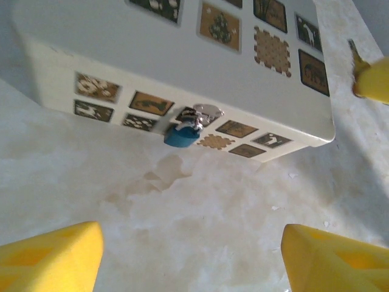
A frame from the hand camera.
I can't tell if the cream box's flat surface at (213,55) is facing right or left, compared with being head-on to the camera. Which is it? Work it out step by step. Normal (right, down, forward): (0.44, -0.29, -0.85)
Result: Right.
